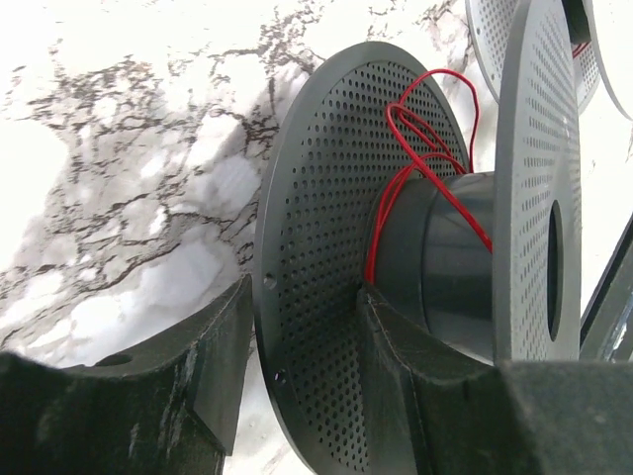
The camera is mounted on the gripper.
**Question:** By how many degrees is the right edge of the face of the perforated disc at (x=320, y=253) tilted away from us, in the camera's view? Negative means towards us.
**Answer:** 47

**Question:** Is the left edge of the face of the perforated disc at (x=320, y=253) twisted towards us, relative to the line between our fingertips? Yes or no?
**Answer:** Yes.

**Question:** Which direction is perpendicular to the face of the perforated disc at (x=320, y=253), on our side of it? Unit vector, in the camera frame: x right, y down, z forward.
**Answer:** x=0.72, y=-0.02, z=-0.69

